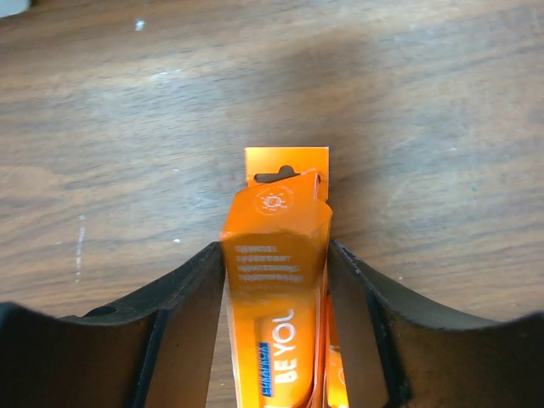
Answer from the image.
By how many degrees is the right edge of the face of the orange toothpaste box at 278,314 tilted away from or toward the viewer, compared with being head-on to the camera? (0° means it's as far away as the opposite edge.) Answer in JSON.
{"direction": "toward", "degrees": 7}
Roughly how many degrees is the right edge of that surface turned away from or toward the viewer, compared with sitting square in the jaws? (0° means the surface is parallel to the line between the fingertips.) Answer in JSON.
{"direction": "toward", "degrees": 6}
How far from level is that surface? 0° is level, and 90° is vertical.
5°
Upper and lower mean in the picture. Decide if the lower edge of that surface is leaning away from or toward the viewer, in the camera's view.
Away
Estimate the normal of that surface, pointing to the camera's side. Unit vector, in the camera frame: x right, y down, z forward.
[-0.12, 0.28, -0.95]
